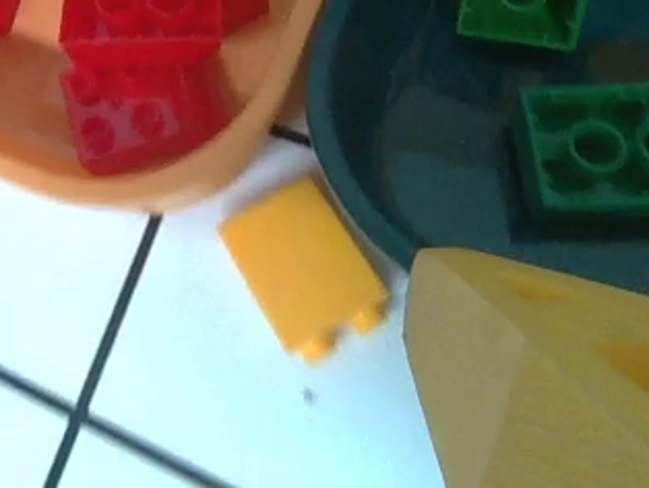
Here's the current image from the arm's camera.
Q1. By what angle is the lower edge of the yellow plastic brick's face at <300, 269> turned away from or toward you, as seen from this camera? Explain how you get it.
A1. Normal (right, down, forward): (-0.03, -0.16, -0.99)
Result: toward by 8°

